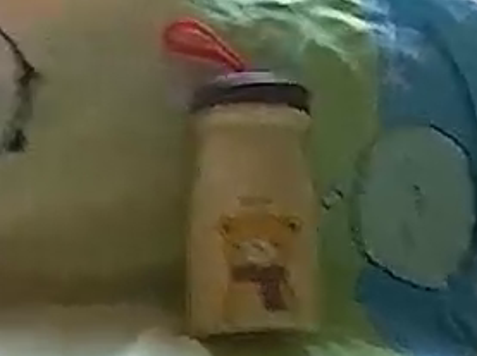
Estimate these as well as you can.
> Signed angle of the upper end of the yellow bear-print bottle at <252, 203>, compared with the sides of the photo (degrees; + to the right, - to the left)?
0
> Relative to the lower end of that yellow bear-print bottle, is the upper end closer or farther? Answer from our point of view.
Farther
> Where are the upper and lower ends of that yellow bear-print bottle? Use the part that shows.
<252, 73> and <254, 334>
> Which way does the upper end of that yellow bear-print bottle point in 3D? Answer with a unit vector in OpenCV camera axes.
[-0.02, -0.94, 0.34]
